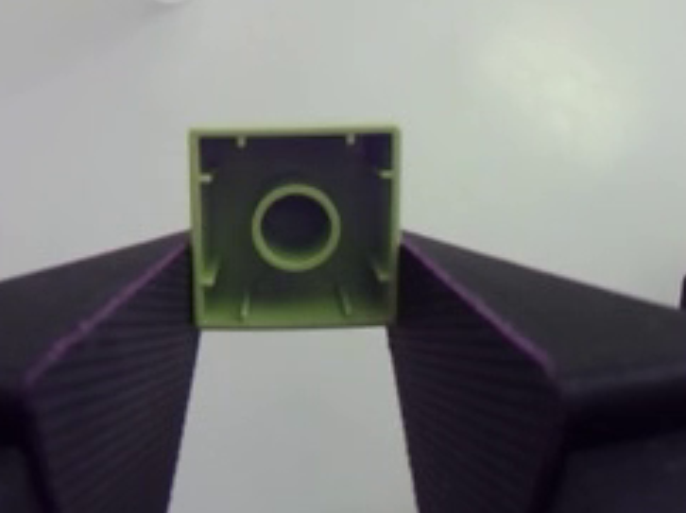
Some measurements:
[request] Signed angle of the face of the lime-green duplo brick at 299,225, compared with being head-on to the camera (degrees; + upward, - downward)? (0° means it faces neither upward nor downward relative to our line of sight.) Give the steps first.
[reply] Normal (right, down, forward): x=0.07, y=0.16, z=-0.98
Result: -6
